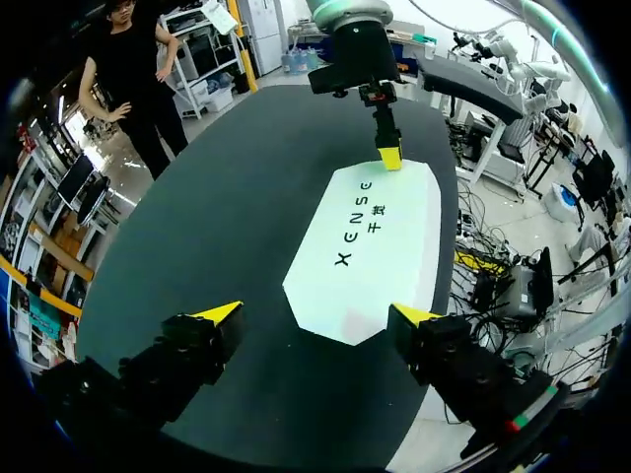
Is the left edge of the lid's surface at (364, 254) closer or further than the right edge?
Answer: further
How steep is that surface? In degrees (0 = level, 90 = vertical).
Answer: 26 degrees
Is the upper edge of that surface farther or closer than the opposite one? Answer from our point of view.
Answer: farther
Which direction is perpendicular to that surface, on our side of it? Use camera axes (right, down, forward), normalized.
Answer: x=-0.49, y=-0.56, z=-0.67
